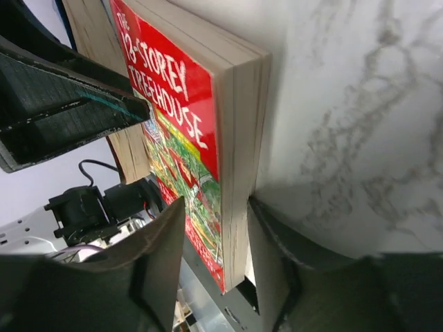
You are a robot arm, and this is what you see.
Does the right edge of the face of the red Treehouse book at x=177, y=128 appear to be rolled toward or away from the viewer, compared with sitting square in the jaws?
Toward the viewer.
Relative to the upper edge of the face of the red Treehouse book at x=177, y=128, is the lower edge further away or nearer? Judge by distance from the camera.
Further away.
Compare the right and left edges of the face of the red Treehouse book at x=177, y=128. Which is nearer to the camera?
The right edge.
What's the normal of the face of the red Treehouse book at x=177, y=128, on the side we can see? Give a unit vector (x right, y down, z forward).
(-0.84, 0.40, -0.37)
